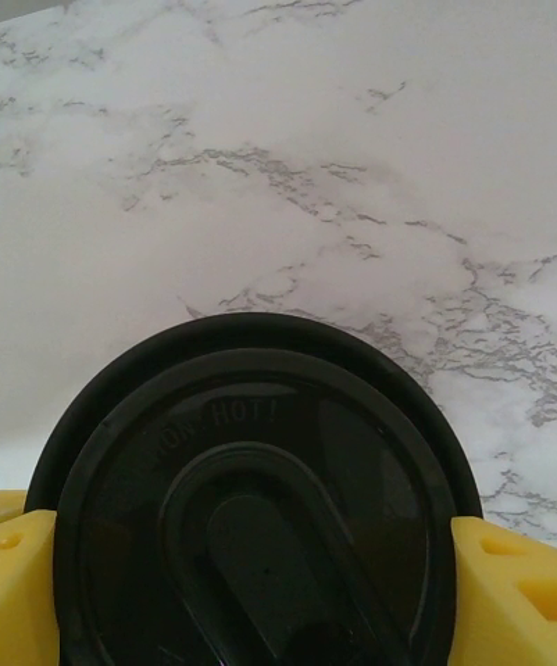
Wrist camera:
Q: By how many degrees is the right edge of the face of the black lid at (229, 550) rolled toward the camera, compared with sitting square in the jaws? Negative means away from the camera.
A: 0
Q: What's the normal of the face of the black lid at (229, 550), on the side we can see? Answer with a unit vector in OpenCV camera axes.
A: x=0.05, y=-0.19, z=-0.98
